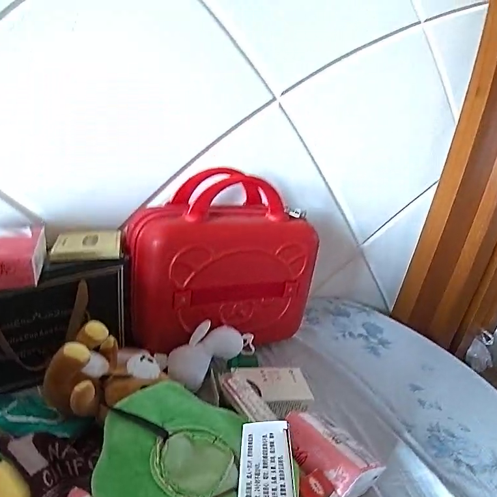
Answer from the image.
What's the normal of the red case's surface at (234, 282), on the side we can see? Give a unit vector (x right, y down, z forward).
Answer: [0.47, 0.30, -0.83]
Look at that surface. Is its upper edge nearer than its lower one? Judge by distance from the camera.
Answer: Yep
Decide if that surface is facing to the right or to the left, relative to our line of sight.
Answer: Right
